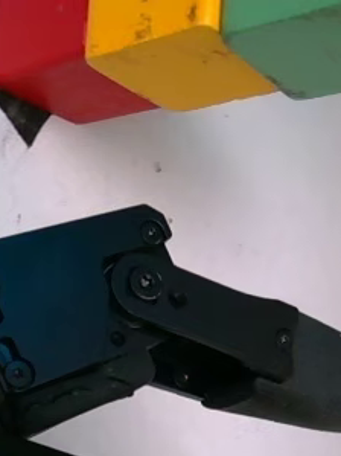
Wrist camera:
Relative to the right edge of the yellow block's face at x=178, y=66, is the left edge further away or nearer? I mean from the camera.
Further away
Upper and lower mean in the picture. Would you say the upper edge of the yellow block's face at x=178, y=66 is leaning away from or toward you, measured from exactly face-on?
Toward
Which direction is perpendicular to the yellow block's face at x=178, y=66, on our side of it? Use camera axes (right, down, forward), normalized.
x=-0.10, y=0.97, z=-0.23
